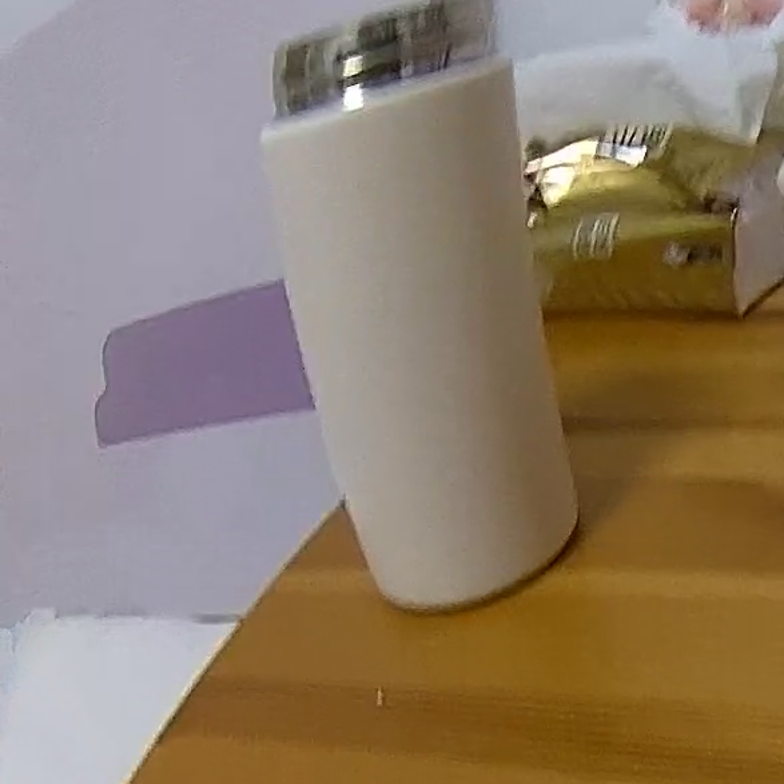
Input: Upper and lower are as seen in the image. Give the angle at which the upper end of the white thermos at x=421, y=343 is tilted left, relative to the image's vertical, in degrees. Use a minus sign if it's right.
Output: 13
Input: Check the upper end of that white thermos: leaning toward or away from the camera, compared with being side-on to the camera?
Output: toward the camera
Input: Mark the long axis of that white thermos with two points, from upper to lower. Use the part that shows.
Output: x=376, y=87 and x=494, y=597
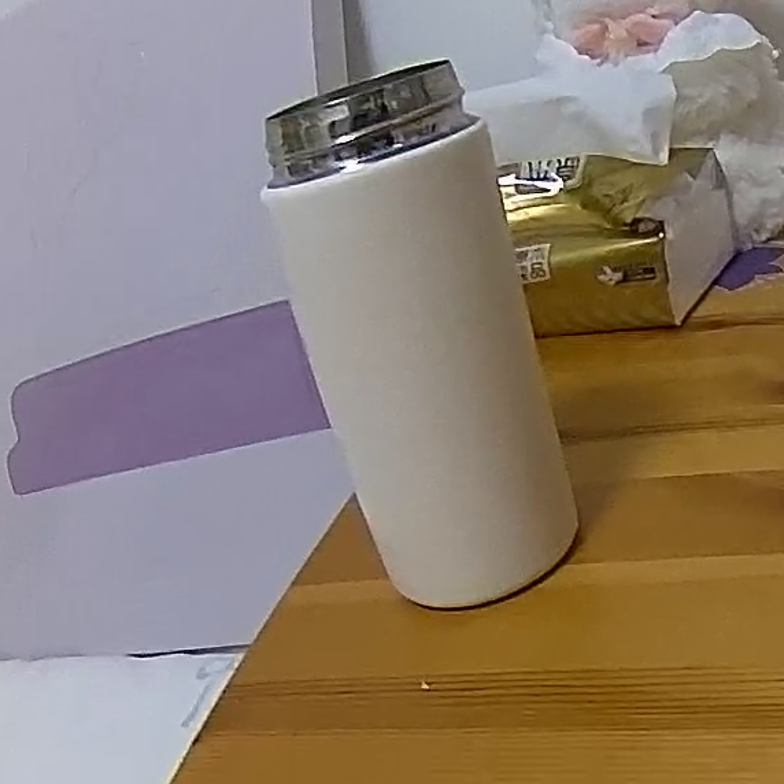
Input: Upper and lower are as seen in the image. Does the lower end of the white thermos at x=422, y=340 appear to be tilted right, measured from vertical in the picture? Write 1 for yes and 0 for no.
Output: 1
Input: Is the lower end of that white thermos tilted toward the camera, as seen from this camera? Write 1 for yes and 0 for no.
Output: 0
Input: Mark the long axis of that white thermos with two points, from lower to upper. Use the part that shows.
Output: x=499, y=601 and x=364, y=78
